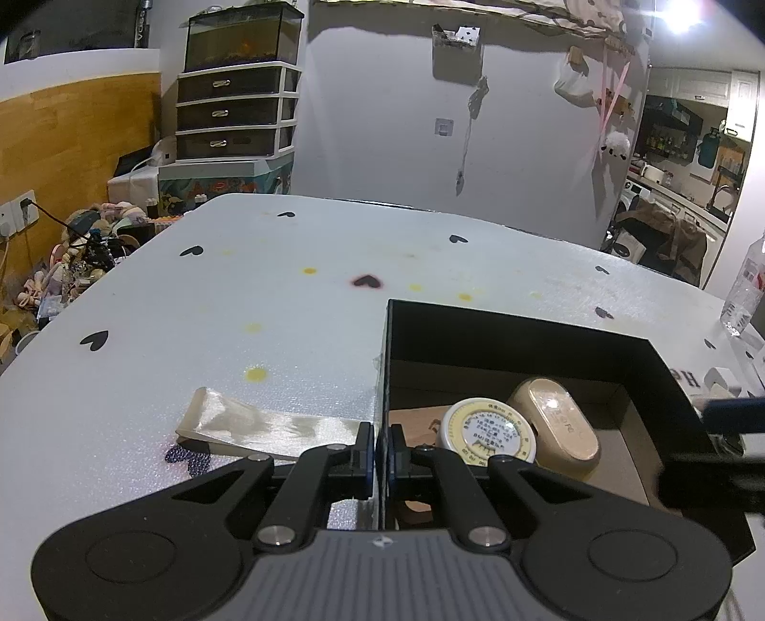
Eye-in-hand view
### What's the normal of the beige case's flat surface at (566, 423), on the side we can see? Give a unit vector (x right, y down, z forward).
[0.10, -0.82, -0.56]

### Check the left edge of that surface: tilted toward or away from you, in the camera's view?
toward

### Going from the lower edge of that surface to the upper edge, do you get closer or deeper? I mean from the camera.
deeper

